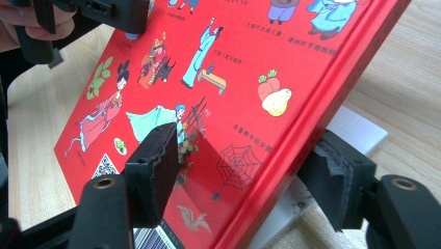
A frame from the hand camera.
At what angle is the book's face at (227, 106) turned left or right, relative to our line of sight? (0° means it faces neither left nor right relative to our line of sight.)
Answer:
Left by 35°
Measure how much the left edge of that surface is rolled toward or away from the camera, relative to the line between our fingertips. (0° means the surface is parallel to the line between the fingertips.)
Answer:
Away by 35°
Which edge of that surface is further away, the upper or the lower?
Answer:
Upper
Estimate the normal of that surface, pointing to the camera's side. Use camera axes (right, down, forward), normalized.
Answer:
(-0.57, -0.22, -0.79)
